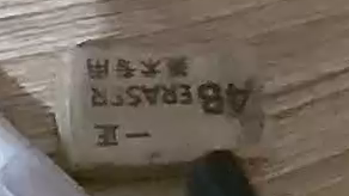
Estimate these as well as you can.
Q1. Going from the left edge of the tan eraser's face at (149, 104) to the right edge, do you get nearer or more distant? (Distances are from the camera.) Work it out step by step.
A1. Normal (right, down, forward): (0.31, -0.40, -0.86)
Result: more distant

